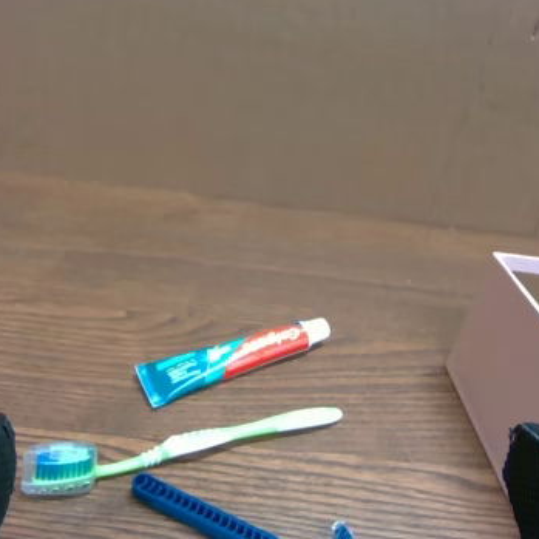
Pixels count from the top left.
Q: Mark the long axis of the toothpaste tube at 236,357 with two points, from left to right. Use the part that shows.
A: 141,388 and 329,327
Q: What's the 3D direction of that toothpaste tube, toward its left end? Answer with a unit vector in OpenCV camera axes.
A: x=-0.86, y=0.21, z=-0.46
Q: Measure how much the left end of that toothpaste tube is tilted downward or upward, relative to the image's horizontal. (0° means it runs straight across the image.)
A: Downward by 18 deg
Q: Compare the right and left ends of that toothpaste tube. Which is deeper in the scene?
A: The right end
